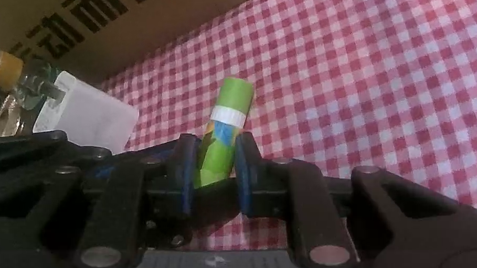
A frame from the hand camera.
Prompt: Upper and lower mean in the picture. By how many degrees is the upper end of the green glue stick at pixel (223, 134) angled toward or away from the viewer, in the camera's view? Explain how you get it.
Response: Ends: upper (239, 78); lower (207, 189)
Axis, lower to upper (right, down, forward): [0.20, -0.78, 0.60]
Result: 37° away from the viewer

